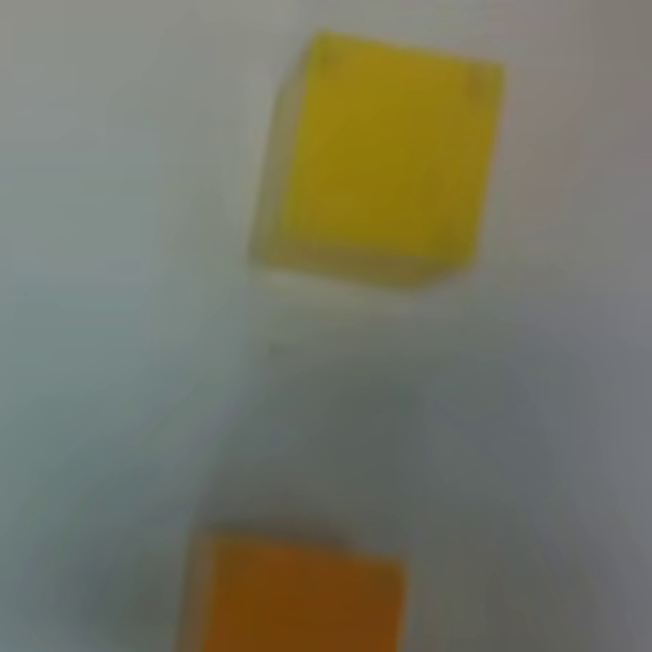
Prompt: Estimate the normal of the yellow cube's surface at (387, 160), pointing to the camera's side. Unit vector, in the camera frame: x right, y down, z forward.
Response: [0.24, -0.15, -0.96]

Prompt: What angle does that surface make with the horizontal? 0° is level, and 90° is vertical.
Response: 1 deg.

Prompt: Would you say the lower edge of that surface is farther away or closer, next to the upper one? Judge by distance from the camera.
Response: Closer.

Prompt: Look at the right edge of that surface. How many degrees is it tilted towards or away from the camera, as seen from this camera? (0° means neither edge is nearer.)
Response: 17 deg away from the camera.

